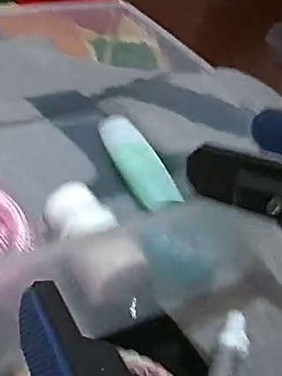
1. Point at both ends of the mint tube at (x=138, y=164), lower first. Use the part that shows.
(x=168, y=211) and (x=106, y=117)
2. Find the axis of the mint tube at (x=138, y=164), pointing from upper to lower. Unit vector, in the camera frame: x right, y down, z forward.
(0.49, 0.74, -0.47)
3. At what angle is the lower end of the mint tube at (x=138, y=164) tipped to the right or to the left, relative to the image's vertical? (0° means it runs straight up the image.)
To the right by 33°
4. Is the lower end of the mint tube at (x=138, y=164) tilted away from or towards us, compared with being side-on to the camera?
Towards us
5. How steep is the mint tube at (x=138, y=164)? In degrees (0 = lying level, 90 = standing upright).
6°
